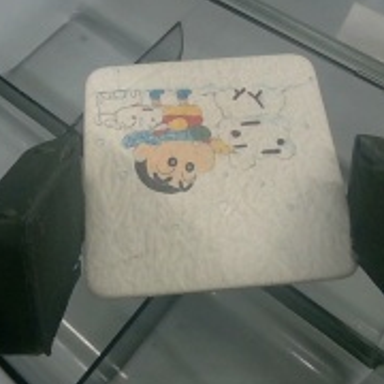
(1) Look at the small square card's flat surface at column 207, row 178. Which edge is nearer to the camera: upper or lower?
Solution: The lower edge
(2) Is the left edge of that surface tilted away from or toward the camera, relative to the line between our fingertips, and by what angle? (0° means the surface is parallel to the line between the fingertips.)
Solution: 2 degrees away from the camera
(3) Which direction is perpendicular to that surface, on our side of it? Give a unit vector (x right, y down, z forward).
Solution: (-0.02, -0.25, -0.97)
